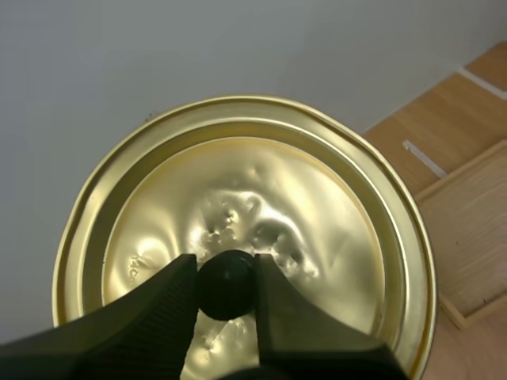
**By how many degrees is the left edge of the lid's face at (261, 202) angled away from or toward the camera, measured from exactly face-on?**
6° away.

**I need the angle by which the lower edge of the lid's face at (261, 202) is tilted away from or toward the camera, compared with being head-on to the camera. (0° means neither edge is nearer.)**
5° toward.

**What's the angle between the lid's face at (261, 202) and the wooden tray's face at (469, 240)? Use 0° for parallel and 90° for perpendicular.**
24°.

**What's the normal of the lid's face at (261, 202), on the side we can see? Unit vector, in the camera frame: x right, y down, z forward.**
[-0.12, -0.12, -0.99]

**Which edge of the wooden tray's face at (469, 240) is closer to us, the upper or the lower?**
Lower.

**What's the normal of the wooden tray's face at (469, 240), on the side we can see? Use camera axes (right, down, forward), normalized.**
[-0.33, -0.45, -0.83]

